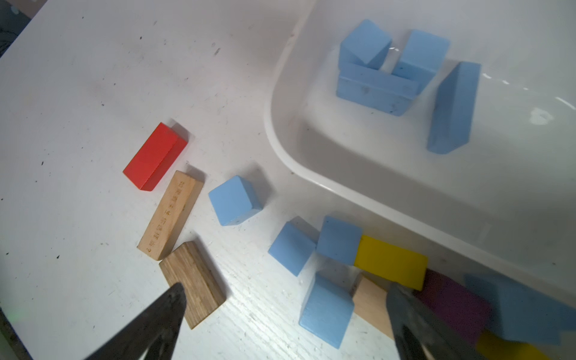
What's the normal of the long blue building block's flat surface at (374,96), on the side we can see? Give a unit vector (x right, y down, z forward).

(-0.41, 0.91, -0.12)

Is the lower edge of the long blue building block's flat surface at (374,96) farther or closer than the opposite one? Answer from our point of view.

Farther

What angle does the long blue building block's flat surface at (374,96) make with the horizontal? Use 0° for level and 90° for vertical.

89°

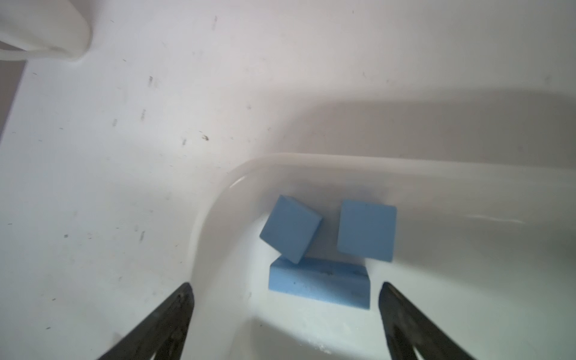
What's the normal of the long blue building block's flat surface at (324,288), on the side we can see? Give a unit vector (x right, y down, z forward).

(-0.27, -0.06, -0.96)

